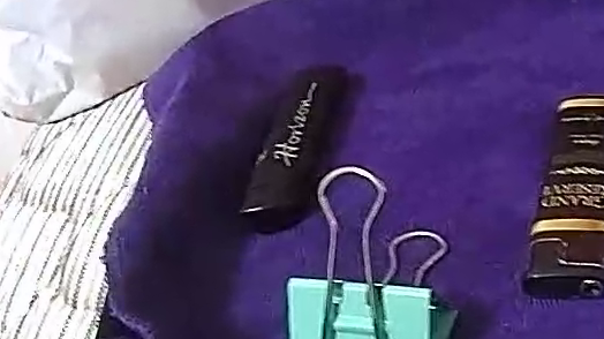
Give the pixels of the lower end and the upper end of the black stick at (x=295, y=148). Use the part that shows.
(x=261, y=233) and (x=333, y=64)
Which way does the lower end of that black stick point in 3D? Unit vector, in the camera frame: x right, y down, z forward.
(-0.24, 0.66, -0.71)
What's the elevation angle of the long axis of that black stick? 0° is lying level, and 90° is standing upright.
1°
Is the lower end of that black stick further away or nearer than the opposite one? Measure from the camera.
nearer
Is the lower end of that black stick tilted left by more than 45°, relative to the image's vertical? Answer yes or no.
no
